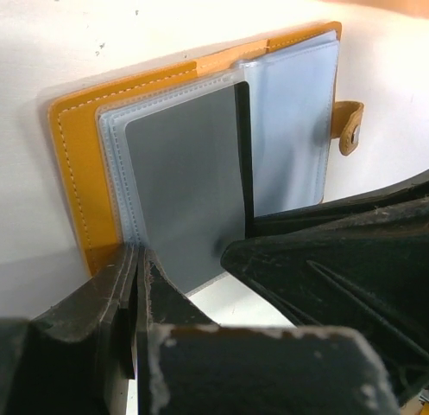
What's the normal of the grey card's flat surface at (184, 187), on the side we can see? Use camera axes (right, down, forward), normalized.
x=0.67, y=0.32, z=-0.67
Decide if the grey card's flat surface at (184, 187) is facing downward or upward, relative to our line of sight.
Downward
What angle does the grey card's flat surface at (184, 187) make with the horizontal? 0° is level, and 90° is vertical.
2 degrees
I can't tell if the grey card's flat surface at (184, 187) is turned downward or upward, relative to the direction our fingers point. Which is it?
Upward
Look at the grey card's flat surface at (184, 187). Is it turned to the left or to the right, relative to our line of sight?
To the right
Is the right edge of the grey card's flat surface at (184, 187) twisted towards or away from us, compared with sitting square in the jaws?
Away from us
